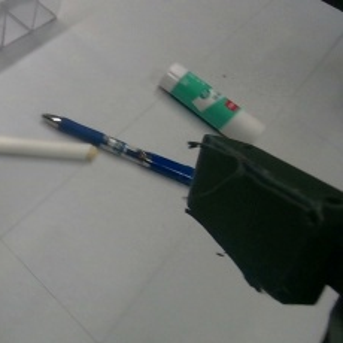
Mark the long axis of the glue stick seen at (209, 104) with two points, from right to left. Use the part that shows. (255, 138) and (166, 71)
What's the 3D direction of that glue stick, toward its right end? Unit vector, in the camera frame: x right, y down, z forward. (0.74, 0.68, 0.04)
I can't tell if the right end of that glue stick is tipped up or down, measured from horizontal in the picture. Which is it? down
